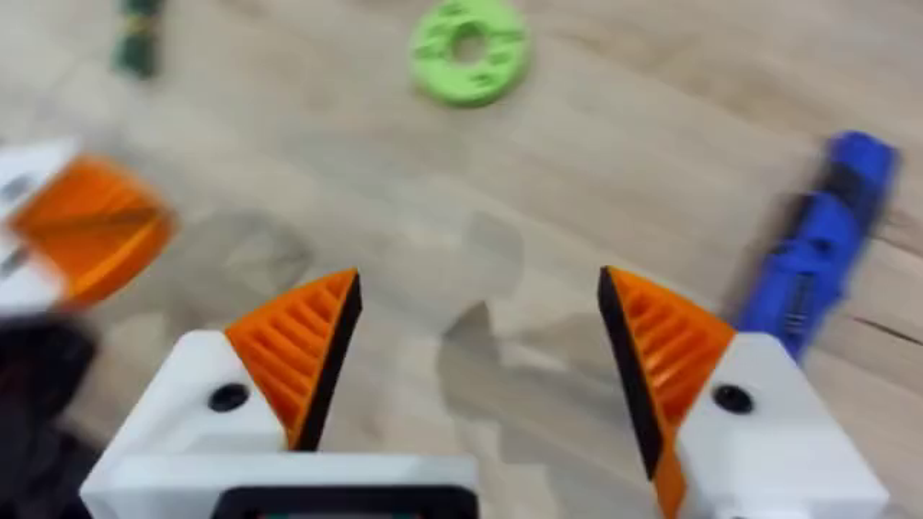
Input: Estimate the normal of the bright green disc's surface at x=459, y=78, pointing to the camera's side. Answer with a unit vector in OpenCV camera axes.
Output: [-0.13, -0.09, -0.99]
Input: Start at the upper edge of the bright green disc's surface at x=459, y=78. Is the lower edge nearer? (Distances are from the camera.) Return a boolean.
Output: true
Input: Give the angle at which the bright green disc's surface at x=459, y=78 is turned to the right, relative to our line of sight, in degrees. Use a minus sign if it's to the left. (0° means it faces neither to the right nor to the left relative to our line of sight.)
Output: -9
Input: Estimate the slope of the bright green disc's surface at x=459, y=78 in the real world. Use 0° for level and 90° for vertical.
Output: 1°
